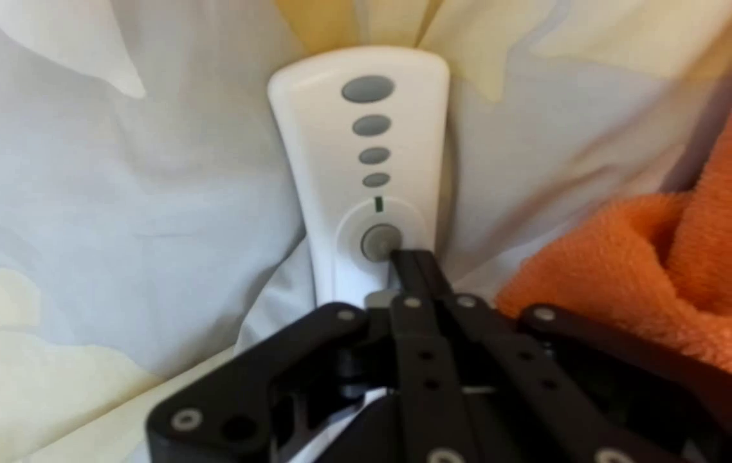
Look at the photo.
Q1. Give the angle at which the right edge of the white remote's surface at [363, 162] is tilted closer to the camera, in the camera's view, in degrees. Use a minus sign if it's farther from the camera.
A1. -7

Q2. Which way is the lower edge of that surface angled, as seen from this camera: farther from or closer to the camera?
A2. farther from the camera

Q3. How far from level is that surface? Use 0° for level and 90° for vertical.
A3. 6 degrees

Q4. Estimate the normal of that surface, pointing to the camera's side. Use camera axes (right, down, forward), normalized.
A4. [0.11, 0.45, -0.89]

